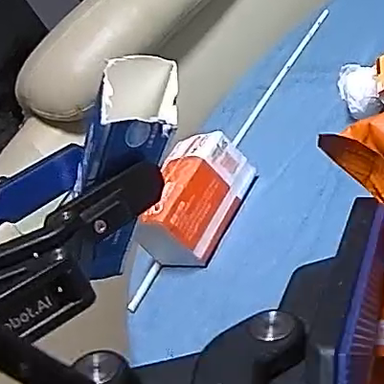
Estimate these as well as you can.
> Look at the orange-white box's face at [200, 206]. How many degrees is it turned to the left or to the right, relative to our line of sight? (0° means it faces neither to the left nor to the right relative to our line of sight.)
Right by 28 degrees
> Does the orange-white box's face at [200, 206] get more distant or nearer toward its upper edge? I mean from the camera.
More distant
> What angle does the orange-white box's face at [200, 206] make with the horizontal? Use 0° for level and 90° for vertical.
81 degrees
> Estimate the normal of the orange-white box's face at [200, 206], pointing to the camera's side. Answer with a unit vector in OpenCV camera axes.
[0.45, -0.21, -0.87]
